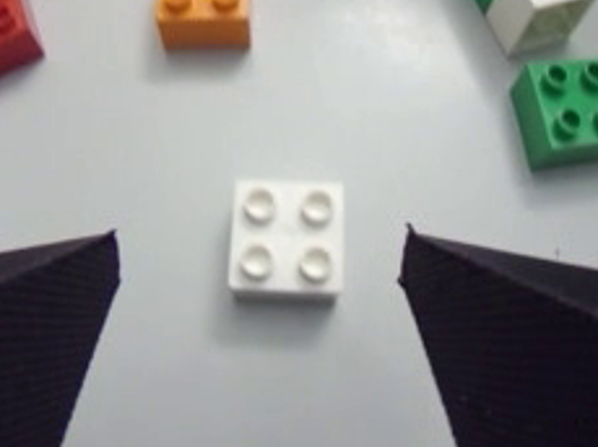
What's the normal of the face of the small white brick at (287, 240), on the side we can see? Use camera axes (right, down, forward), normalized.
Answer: [0.07, -0.23, -0.97]
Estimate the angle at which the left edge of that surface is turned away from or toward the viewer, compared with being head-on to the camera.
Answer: 3 degrees toward the viewer
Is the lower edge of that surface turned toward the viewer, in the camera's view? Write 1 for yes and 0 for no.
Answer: 1
